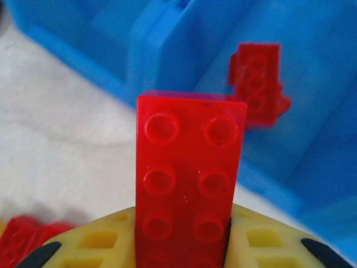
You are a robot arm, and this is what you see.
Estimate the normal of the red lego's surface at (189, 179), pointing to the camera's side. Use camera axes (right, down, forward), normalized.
[-0.02, 0.22, -0.98]
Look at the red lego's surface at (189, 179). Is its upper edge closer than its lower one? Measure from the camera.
yes
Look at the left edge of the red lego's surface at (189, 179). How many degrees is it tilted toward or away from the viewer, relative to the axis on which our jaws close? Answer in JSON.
{"direction": "away", "degrees": 1}
